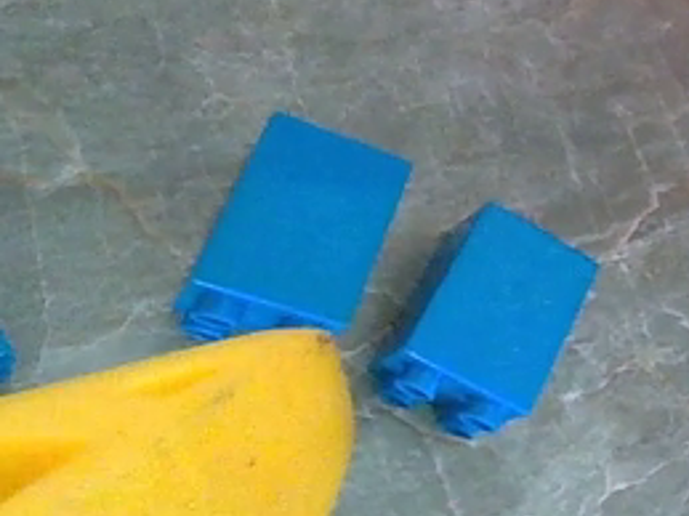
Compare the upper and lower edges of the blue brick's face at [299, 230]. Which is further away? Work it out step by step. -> Normal (right, down, forward): [0.20, -0.21, -0.96]
Result: upper
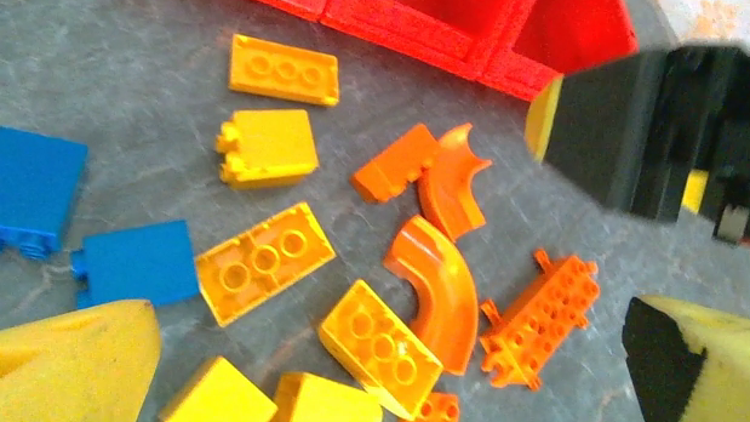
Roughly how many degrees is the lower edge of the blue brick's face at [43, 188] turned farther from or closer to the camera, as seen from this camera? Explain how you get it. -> Normal (right, down, forward): [0.47, -0.28, -0.84]
Result: 18 degrees closer
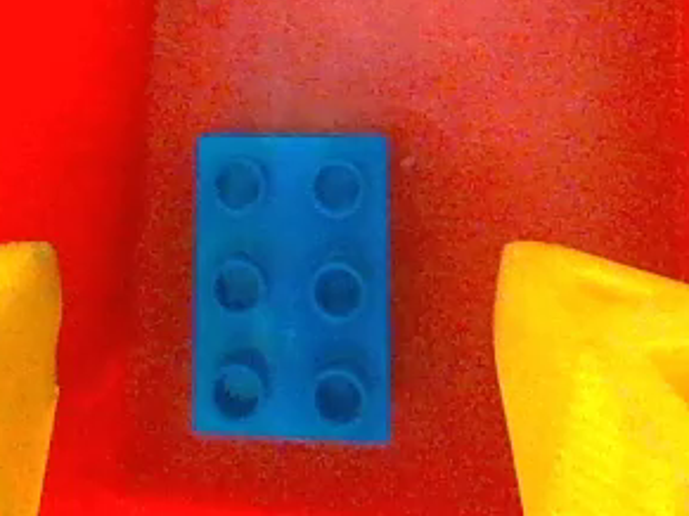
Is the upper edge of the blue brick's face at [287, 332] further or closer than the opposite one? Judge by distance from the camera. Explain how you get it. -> Normal (right, down, forward): [-0.05, 0.15, -0.99]
Result: closer
